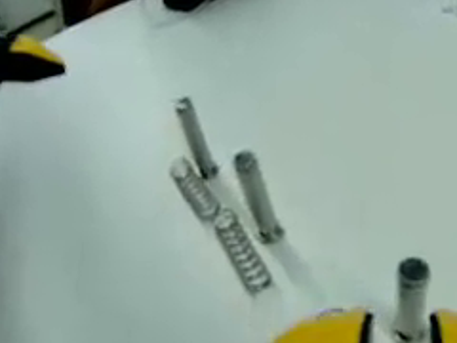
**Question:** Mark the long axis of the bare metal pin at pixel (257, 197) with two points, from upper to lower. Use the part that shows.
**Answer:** (242, 151) and (273, 242)

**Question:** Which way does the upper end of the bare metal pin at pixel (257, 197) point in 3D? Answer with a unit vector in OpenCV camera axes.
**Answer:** (-0.27, -0.72, -0.64)

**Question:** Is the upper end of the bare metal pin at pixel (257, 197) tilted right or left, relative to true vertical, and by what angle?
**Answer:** 0°

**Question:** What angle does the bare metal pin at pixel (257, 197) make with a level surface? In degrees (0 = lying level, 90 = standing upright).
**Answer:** 90°

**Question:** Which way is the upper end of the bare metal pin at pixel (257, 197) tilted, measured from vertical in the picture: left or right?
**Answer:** left

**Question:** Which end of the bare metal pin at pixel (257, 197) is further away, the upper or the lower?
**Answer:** the lower end

